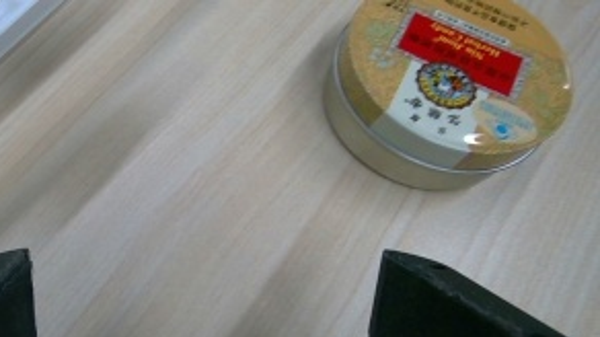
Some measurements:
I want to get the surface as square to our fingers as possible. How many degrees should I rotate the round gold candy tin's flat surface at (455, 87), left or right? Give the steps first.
Normal (right, down, forward): x=0.29, y=-0.50, z=-0.81
Fingers: x=-0.28, y=-0.14, z=0.95
Result: turn it left by 2°
